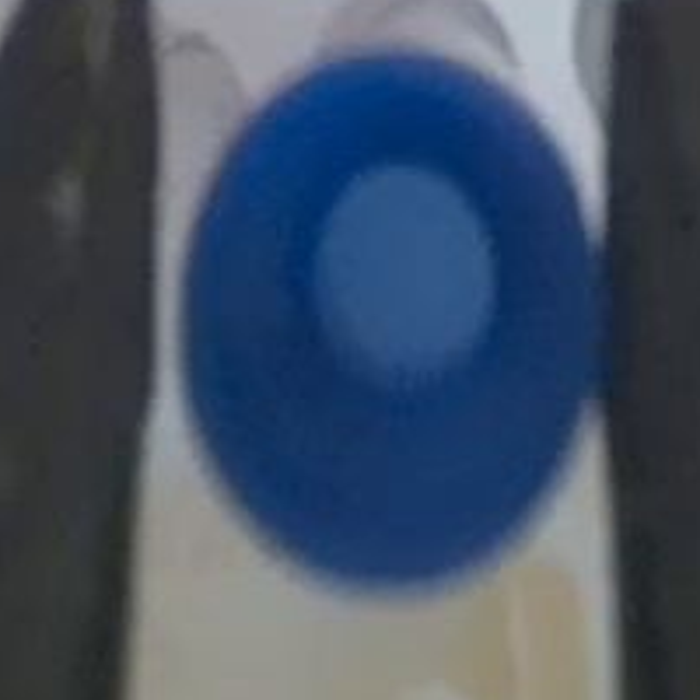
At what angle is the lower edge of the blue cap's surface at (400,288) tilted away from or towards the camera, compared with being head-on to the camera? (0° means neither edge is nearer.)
Away by 9 deg.
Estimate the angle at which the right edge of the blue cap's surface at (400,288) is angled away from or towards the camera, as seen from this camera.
Towards by 1 deg.
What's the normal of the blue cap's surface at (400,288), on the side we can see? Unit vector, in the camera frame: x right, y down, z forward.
[-0.03, 0.17, -0.98]
